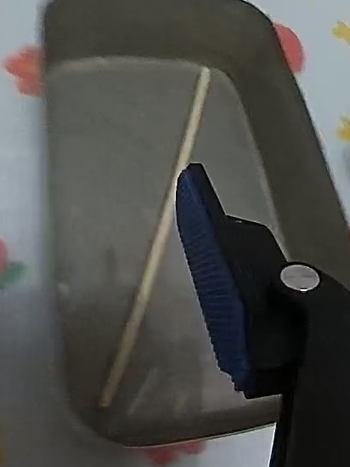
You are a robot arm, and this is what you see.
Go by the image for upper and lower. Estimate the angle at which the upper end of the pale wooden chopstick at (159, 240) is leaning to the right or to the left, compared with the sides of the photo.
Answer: 17 deg to the right.
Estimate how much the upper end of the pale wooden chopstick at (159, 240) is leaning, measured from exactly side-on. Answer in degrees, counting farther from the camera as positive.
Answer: 28
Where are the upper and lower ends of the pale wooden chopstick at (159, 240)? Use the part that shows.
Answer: (206, 66) and (103, 409)
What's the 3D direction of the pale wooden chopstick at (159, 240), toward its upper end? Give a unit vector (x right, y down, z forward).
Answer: (0.23, -0.87, 0.44)
